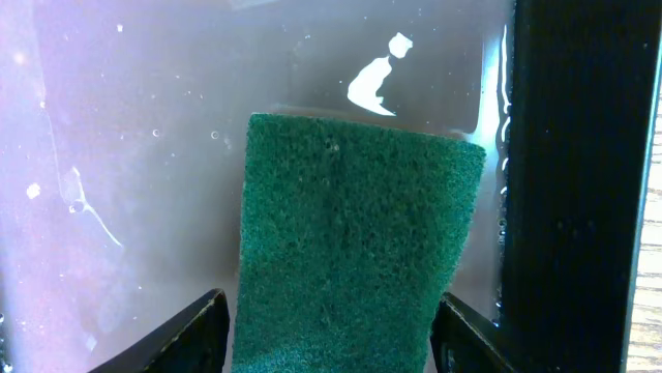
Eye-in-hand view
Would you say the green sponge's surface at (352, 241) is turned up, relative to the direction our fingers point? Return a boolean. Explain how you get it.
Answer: Normal (right, down, forward): (-0.06, 0.15, -0.99)
Fingers: (0.00, -0.42, 0.91)
Result: True
